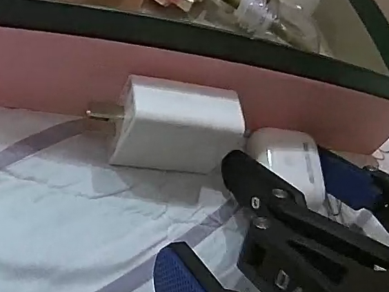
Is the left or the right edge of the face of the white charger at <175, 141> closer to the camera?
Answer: left
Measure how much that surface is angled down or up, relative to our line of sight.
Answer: down by 55°
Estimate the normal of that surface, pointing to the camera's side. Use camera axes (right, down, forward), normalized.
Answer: x=0.16, y=0.81, z=-0.56
